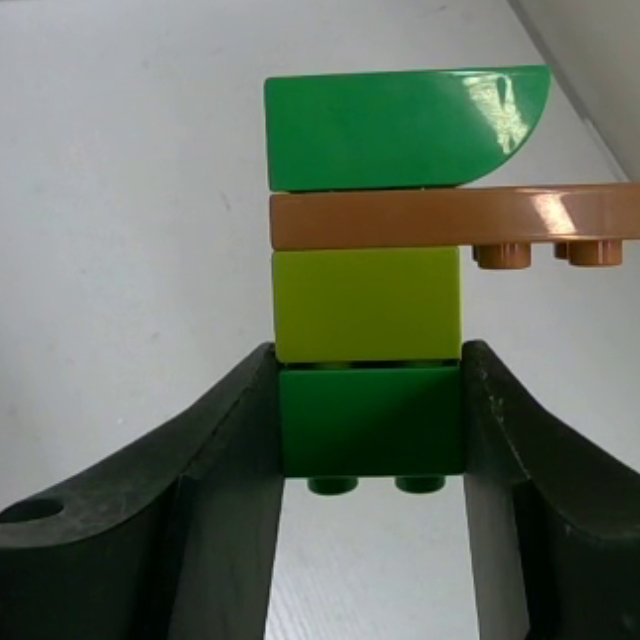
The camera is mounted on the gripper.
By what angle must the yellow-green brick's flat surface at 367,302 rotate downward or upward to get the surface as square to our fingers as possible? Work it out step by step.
Normal (right, down, forward): x=-0.11, y=0.20, z=-0.97
Fingers: x=0.06, y=-0.81, z=0.58
Result: Turn it downward by 43 deg
